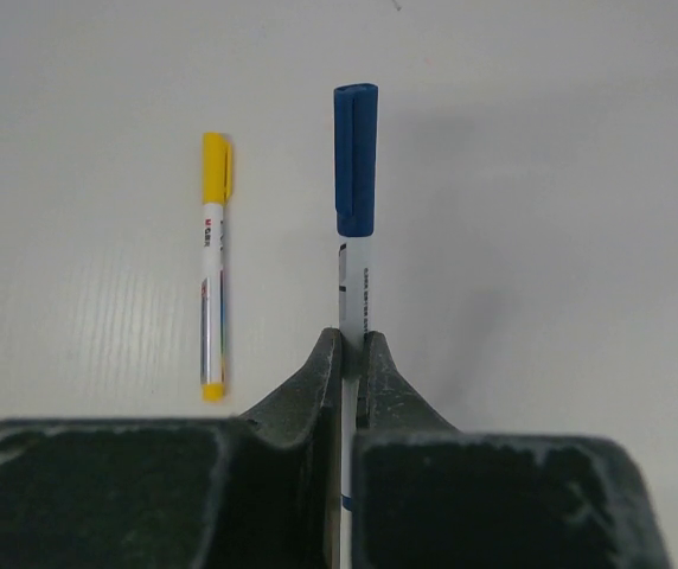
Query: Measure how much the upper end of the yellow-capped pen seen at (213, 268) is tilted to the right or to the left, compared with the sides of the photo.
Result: Right by 1 degree
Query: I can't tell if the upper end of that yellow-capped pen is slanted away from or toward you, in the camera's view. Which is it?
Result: Away
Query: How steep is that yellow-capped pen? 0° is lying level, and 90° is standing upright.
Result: 1 degree
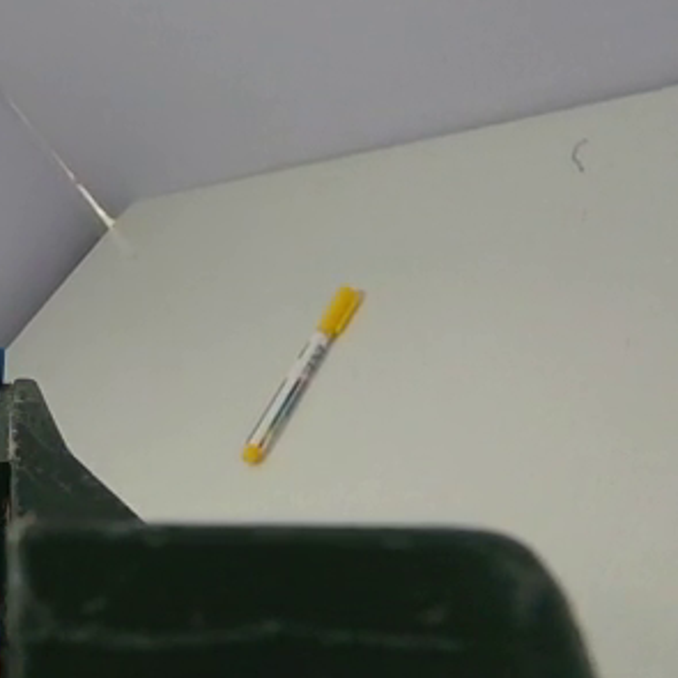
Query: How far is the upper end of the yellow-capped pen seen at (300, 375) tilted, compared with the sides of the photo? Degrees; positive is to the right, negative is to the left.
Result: 32
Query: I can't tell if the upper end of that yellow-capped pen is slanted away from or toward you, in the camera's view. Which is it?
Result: Away
